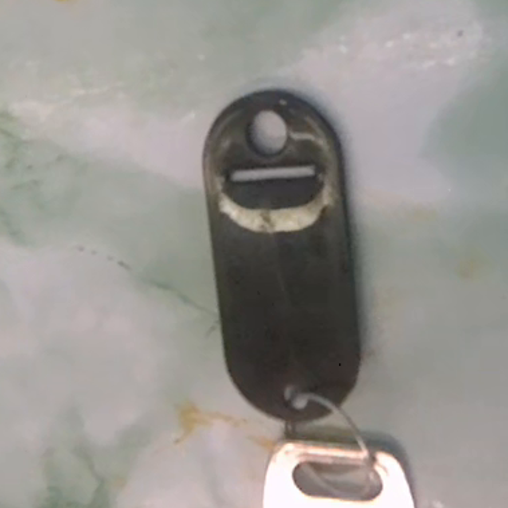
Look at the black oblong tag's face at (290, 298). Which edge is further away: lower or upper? The lower edge
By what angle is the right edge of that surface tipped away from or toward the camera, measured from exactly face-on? Toward the camera by 16 degrees
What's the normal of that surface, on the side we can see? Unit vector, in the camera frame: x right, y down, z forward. [-0.29, 0.38, -0.88]
